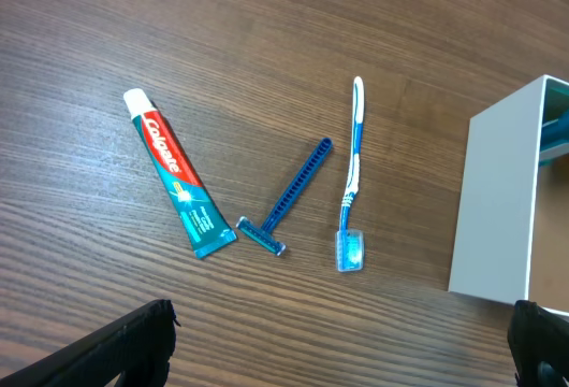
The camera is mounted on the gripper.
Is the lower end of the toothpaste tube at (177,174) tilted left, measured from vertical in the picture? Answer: no
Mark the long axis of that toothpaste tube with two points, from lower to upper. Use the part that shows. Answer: (218,249) and (131,89)
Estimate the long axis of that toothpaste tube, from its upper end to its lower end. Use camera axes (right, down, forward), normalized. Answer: [0.47, 0.88, -0.04]
